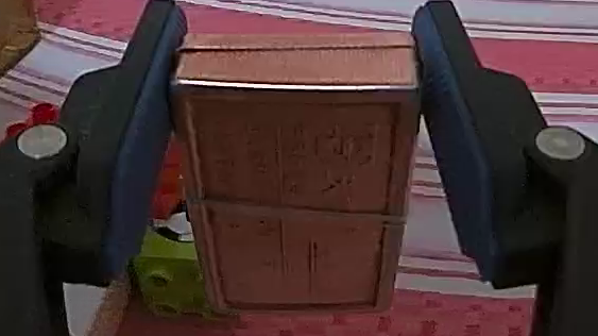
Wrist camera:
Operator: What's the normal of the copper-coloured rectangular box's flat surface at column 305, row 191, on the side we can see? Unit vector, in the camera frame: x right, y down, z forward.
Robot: x=0.04, y=0.67, z=-0.74
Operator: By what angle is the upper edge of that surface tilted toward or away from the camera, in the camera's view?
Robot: Toward the camera by 44 degrees.
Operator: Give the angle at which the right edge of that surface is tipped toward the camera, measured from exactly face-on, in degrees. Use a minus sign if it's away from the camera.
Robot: -4
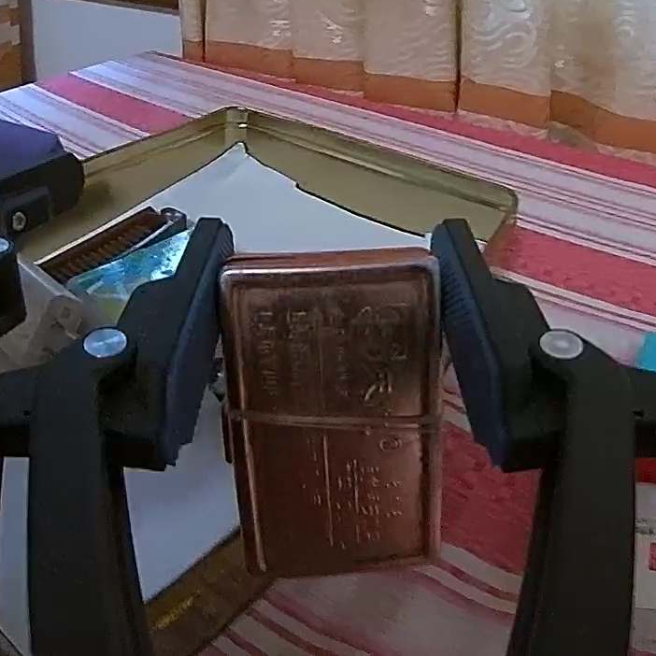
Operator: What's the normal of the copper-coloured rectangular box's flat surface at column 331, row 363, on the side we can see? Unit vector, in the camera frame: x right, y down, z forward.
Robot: x=0.02, y=0.31, z=-0.95
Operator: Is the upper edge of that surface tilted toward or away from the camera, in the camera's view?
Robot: Toward the camera.
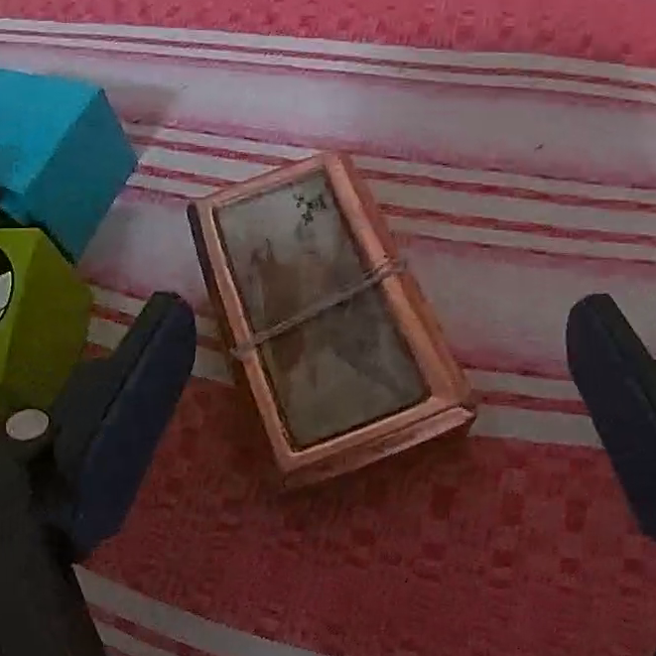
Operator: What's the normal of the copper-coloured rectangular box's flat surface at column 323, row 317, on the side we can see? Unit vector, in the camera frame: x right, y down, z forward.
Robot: x=-0.16, y=-0.39, z=-0.91
